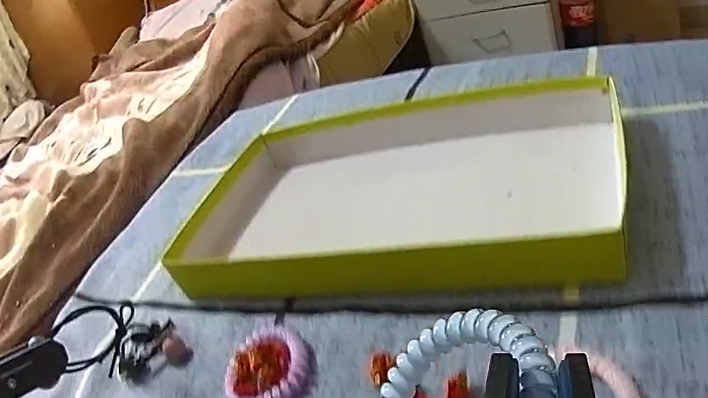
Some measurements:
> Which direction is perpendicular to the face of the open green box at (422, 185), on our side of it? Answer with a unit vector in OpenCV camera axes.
(-0.38, -0.77, -0.51)
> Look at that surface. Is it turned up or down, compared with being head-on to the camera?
Up.
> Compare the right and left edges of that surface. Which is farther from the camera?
Left.
